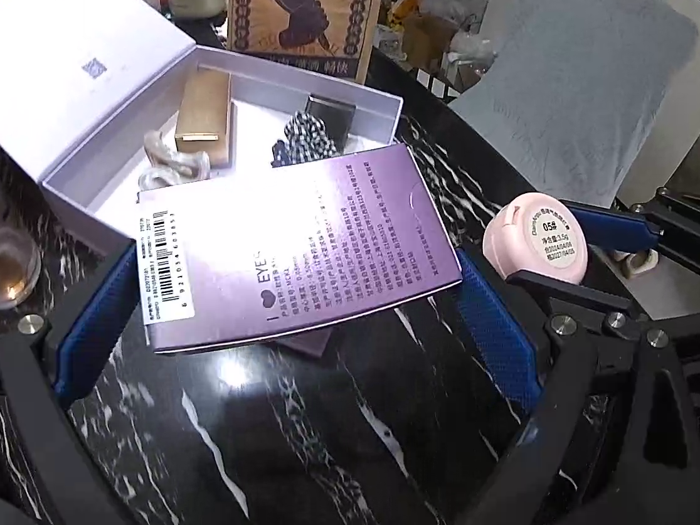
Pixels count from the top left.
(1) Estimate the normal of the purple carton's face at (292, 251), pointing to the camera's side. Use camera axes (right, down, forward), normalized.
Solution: (0.17, -0.26, -0.95)
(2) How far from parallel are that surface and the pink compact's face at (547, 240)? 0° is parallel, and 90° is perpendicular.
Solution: 9 degrees
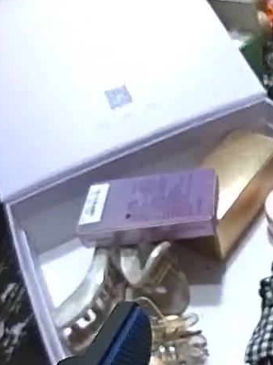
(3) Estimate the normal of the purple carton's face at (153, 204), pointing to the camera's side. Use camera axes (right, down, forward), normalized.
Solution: (-0.29, -0.75, -0.59)
